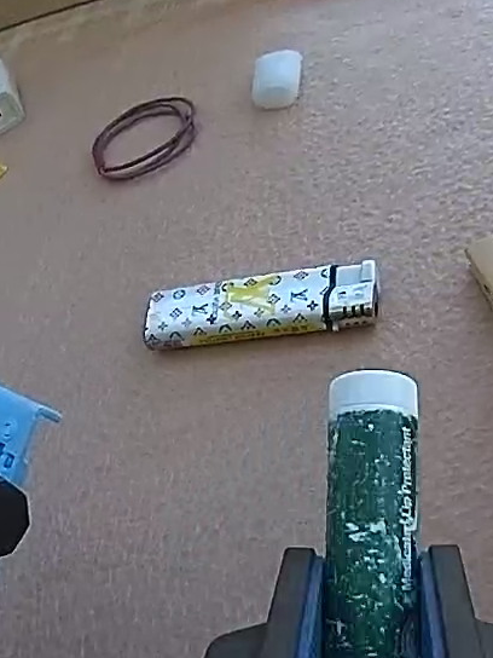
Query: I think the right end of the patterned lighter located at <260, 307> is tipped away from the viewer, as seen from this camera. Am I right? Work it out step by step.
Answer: Ends: right <379, 292>; left <142, 324>
Axis, left to right (right, down, forward): x=0.94, y=-0.12, z=-0.32
Result: No
